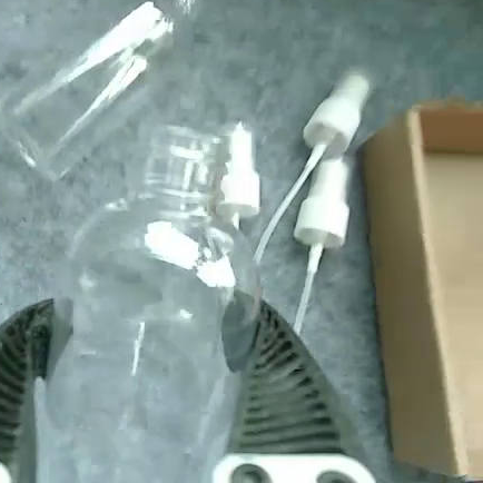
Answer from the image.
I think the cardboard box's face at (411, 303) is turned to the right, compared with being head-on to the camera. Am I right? No.
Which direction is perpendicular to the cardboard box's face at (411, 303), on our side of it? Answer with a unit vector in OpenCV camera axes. x=-0.95, y=-0.02, z=-0.32
